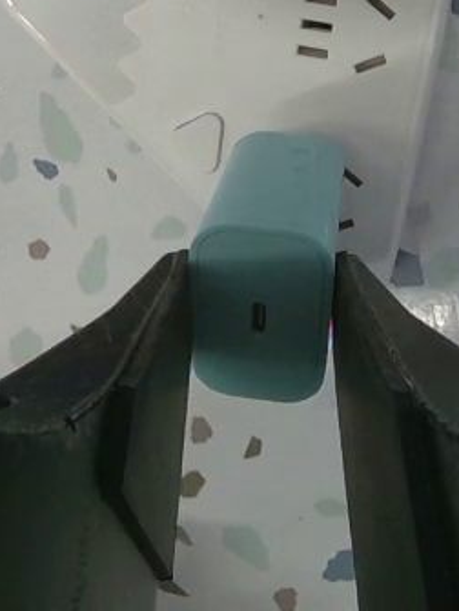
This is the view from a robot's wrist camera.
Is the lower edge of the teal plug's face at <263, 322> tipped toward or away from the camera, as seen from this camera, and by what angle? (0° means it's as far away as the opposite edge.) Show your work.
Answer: Normal (right, down, forward): [-0.15, 0.56, -0.82]
Result: Away by 36 deg.
